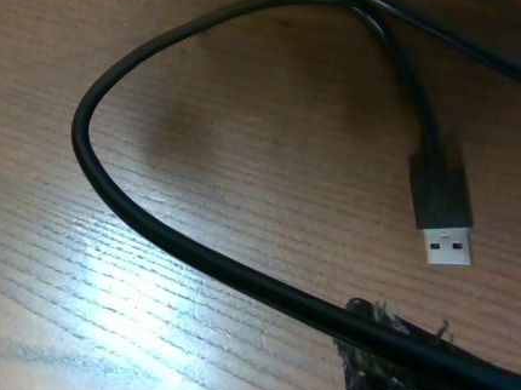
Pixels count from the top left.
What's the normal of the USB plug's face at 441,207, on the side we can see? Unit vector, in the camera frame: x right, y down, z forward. (0.01, 0.19, -0.98)
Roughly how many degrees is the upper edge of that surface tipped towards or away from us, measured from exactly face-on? 14° towards us
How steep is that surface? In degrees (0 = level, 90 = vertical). 2°
